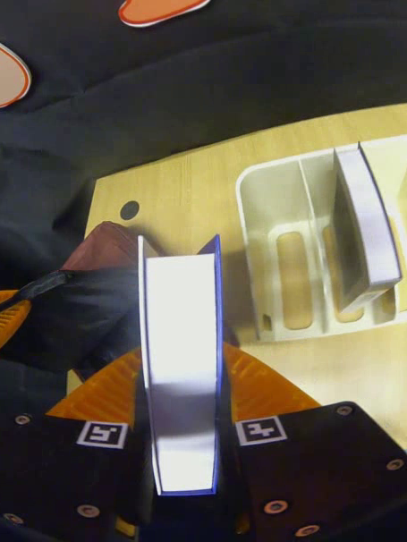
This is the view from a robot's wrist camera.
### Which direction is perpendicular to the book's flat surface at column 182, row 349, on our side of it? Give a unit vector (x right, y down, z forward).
[-0.02, -0.05, -1.00]

